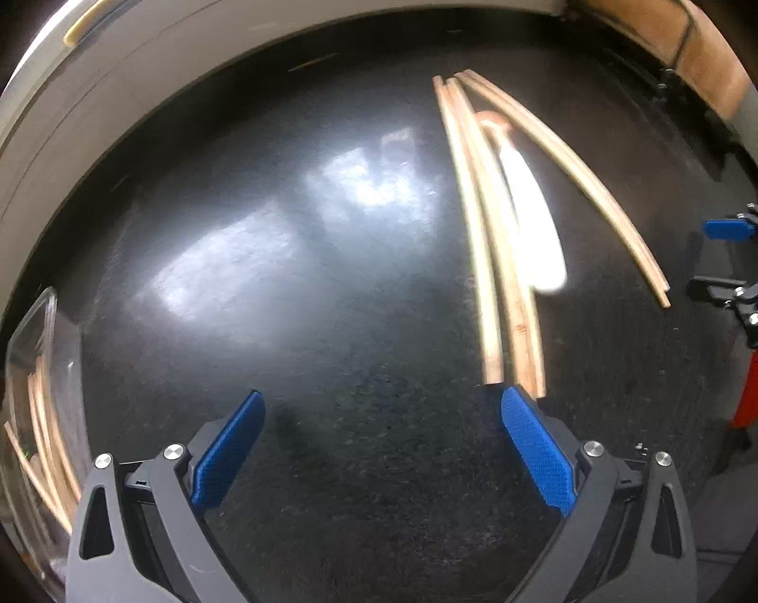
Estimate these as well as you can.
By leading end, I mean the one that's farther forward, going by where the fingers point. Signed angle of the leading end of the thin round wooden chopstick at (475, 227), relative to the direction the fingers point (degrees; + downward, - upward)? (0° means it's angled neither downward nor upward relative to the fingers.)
-57

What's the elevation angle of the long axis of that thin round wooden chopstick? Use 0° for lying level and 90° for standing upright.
0 deg

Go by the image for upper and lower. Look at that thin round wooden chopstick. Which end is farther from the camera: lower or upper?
upper

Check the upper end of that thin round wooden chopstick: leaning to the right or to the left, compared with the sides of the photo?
left

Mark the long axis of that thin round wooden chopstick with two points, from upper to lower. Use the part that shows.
(435, 76) and (493, 383)

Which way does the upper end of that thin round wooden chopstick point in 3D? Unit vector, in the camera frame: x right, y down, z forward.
(0.00, -0.94, 0.33)

